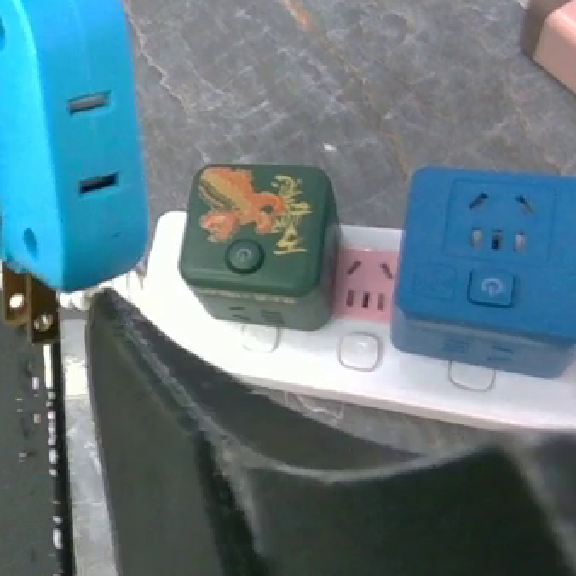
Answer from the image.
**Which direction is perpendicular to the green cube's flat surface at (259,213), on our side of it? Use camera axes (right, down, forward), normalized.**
[-0.11, -0.30, -0.95]

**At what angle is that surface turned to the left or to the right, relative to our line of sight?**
to the left by 9°

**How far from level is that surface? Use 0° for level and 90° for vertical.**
1°

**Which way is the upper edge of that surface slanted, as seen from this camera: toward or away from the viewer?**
away from the viewer

